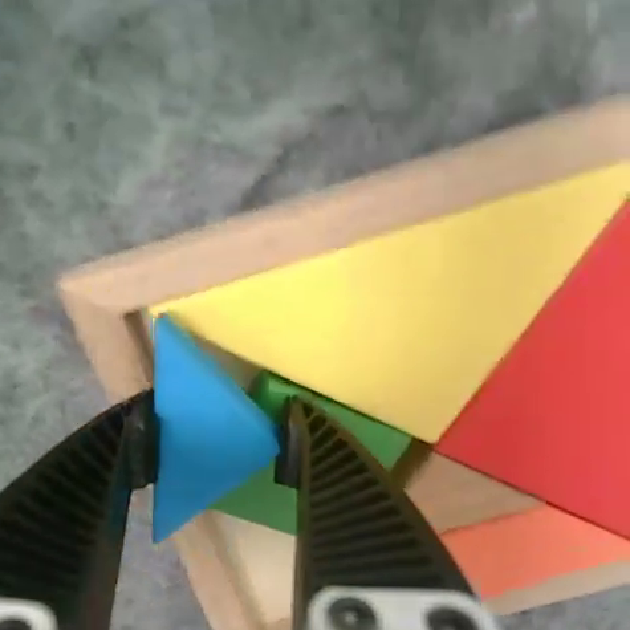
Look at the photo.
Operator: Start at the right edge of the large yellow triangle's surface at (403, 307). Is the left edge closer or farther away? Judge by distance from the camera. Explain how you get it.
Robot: Normal (right, down, forward): [0.24, 0.39, -0.89]
Result: closer
